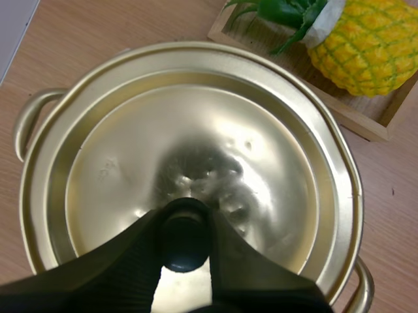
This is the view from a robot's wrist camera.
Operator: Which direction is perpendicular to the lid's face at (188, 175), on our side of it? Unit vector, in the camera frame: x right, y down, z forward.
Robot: x=-0.04, y=0.11, z=-0.99
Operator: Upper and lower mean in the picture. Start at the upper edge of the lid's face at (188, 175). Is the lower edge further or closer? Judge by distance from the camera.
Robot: Further
